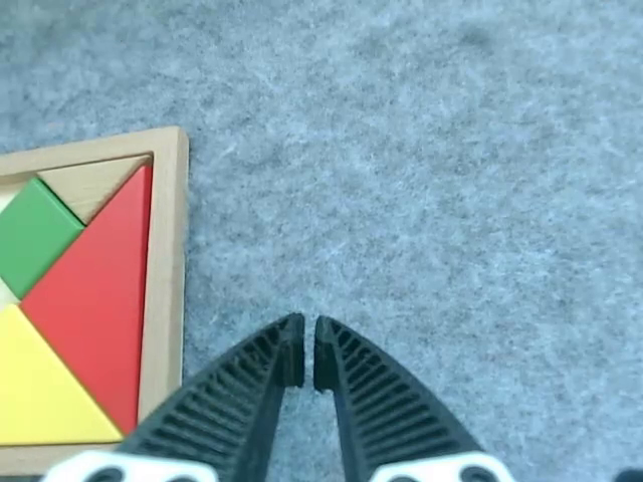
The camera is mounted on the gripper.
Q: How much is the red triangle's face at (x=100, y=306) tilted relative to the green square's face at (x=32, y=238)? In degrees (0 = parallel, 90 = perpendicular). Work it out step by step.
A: Normal (right, down, forward): (-0.21, -0.24, -0.95)
Other normal: (-0.21, -0.25, -0.95)
Result: 0 degrees.
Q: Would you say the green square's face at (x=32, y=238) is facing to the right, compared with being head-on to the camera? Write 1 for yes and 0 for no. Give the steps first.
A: Normal (right, down, forward): (-0.21, -0.25, -0.95)
Result: 0
